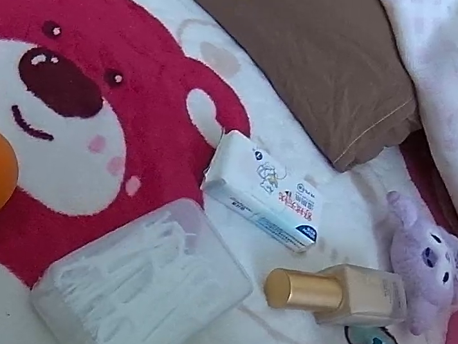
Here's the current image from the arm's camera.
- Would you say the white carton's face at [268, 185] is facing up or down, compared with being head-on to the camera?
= up
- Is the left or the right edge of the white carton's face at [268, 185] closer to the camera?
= left
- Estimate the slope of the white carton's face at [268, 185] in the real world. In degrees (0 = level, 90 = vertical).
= 7°
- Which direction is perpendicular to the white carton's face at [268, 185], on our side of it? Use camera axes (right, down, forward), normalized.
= (0.57, -0.44, -0.70)
